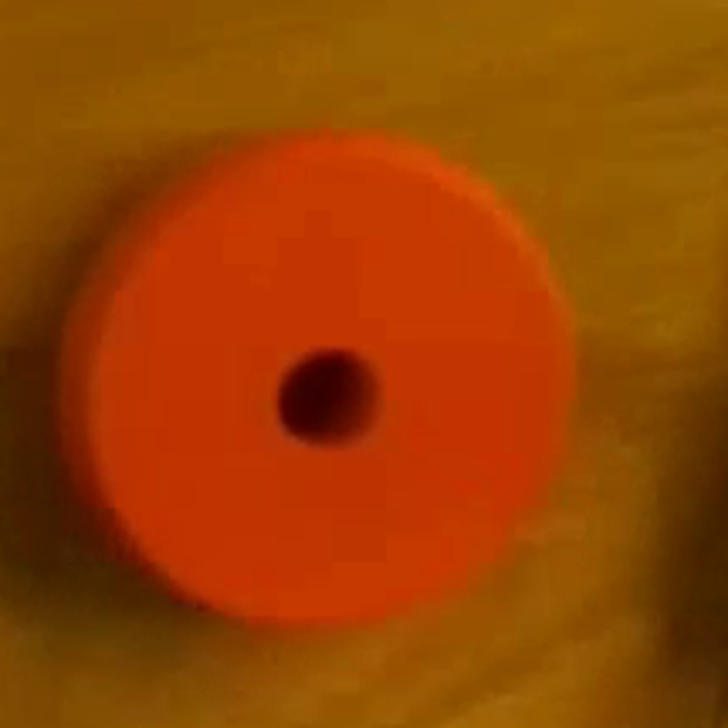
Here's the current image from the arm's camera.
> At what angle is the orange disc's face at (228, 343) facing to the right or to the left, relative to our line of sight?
Right by 10 degrees
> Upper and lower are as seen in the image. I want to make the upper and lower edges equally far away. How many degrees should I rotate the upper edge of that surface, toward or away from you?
Turn it away from me by 16 degrees
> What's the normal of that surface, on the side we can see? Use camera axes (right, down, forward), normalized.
(0.22, 0.27, -0.94)
